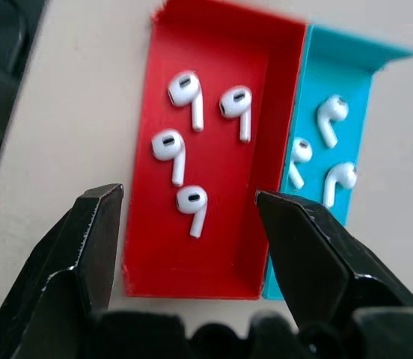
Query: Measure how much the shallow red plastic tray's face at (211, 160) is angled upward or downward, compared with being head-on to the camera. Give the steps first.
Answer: Normal (right, down, forward): (0.30, 0.10, -0.95)
Result: down by 2°
